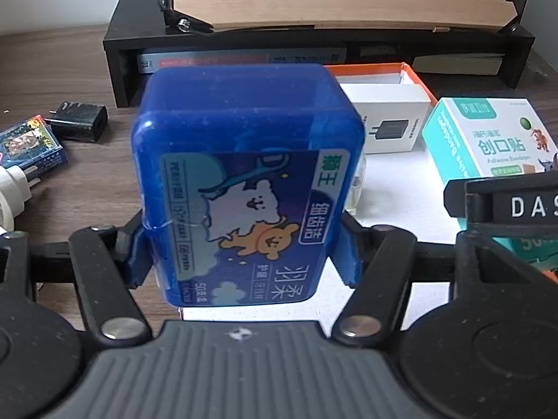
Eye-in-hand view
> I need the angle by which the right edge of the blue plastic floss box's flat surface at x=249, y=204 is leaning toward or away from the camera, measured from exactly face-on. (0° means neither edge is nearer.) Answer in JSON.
{"direction": "away", "degrees": 8}
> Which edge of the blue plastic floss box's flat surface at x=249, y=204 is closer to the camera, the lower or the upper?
the upper edge
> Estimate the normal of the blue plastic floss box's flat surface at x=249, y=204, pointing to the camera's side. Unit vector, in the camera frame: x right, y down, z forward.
x=0.16, y=0.72, z=-0.68
